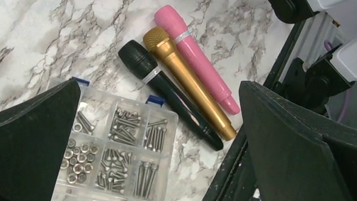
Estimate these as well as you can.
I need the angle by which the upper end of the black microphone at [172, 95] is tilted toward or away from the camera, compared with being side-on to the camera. 11° toward the camera
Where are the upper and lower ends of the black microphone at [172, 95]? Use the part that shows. [124, 45] and [222, 148]
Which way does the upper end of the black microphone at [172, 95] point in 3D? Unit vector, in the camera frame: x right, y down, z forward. [-0.68, -0.70, -0.20]
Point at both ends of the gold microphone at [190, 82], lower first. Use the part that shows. [233, 137] and [149, 30]
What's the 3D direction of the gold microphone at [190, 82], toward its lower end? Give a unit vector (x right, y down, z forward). [0.61, 0.78, 0.15]
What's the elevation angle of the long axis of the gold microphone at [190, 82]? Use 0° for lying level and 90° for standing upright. 5°
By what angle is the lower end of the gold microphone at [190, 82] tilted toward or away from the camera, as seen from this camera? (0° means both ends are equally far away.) 8° away from the camera
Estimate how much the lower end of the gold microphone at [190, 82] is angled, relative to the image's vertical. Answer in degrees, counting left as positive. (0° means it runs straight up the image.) -38
